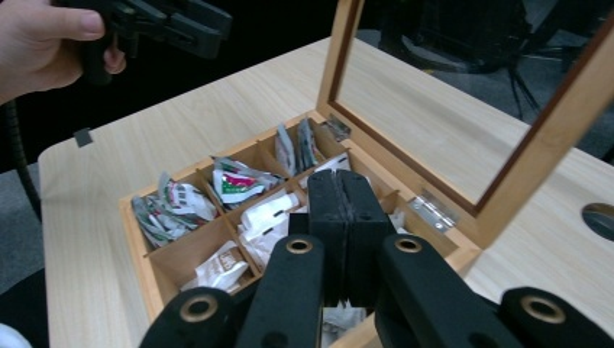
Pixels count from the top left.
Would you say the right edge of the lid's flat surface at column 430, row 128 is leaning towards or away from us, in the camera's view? towards us
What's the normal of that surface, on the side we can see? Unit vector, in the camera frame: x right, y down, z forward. [-0.81, 0.18, -0.56]
